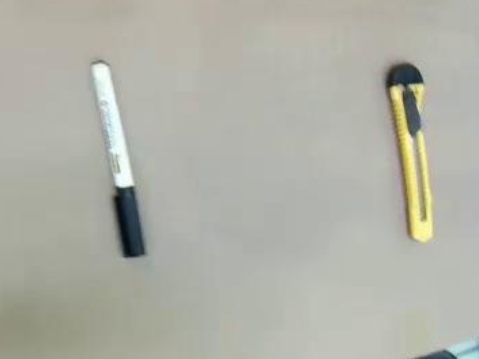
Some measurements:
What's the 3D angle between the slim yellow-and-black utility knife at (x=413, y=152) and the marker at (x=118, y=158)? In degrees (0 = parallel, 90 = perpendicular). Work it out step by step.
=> Ends: upper (x=399, y=64); lower (x=420, y=241)
Axis, lower to upper (right, down, forward): [-0.15, -0.99, -0.09]
Other ends: upper (x=99, y=61); lower (x=135, y=257)
Other axis, lower to upper: [-0.16, -0.99, 0.01]
Result: 6°.
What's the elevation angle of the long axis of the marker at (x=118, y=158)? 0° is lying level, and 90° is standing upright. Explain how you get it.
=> Ends: upper (x=99, y=61); lower (x=135, y=257)
Axis, lower to upper (right, down, forward): [-0.16, -0.99, 0.01]
Up: [0.32, 0.01, -0.95]
Result: 4°.
